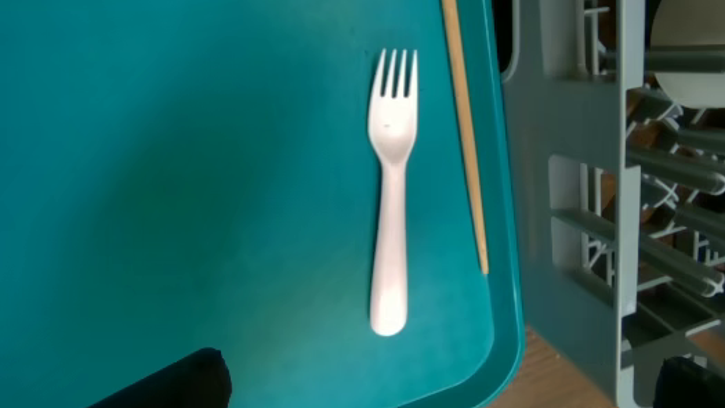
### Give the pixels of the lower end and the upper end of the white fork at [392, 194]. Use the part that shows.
[390, 335] and [394, 50]

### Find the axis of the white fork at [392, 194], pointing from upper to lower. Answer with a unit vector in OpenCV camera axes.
[0.00, 0.96, 0.26]

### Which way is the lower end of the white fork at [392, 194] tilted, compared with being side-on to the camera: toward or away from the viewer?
away from the viewer

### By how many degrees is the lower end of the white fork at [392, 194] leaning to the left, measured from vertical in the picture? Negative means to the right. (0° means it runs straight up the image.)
1

